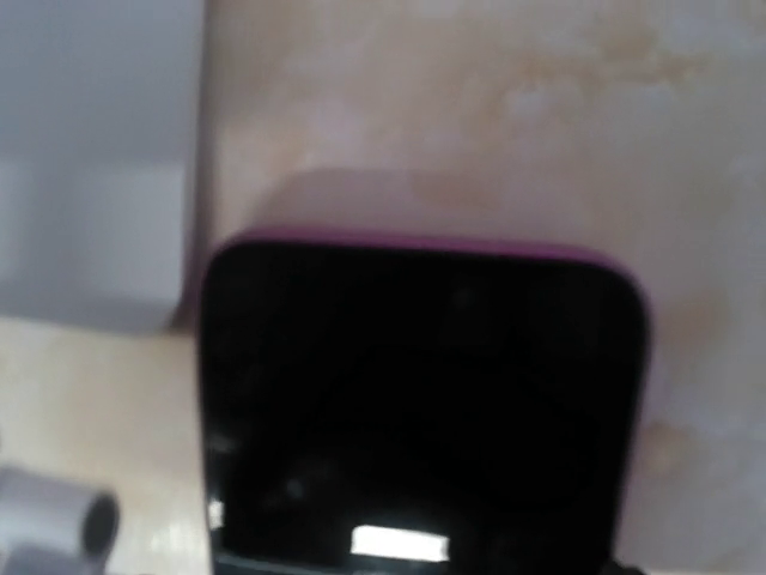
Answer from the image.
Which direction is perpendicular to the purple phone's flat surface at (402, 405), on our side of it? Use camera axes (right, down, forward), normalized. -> (-0.17, 0.15, -0.97)
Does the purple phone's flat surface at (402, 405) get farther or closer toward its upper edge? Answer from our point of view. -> closer
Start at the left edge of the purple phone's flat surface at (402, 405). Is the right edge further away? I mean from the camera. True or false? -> false
